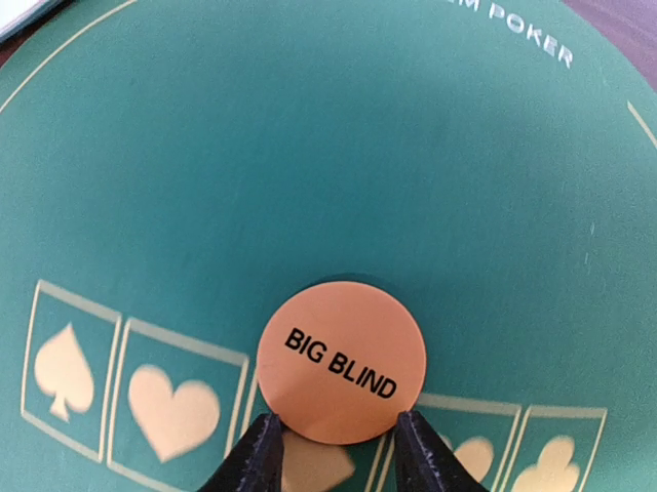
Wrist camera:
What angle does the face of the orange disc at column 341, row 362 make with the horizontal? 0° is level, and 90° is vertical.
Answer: 2 degrees
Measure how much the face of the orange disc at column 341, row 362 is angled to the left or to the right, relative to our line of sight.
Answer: 2 degrees right
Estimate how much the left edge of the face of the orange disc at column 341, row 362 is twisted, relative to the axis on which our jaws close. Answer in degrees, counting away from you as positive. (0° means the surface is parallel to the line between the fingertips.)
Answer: -2
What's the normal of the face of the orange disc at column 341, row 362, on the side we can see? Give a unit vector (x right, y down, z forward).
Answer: (0.00, -0.15, -0.99)
